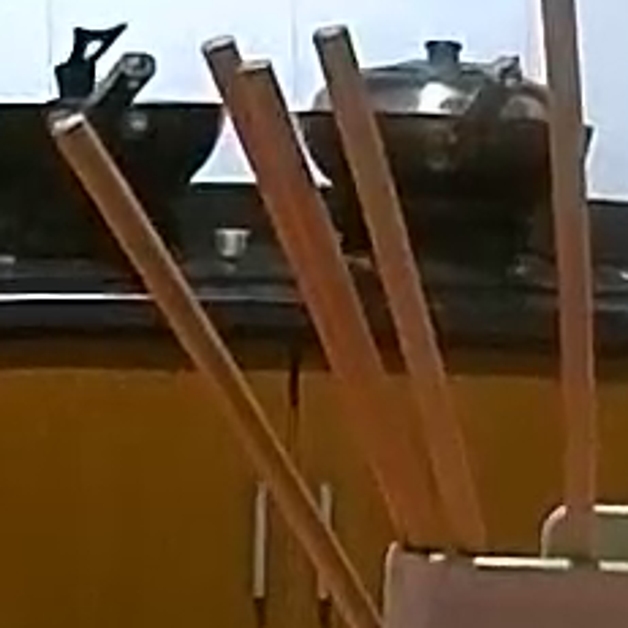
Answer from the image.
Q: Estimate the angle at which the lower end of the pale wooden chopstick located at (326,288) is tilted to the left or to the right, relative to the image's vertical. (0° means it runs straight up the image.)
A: 20° to the right.
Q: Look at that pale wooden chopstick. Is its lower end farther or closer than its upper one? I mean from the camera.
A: Farther.
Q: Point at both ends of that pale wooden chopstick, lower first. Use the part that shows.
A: (417,545) and (227,35)
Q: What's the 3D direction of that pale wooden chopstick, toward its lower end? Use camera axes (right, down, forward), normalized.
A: x=0.31, y=0.84, z=0.44
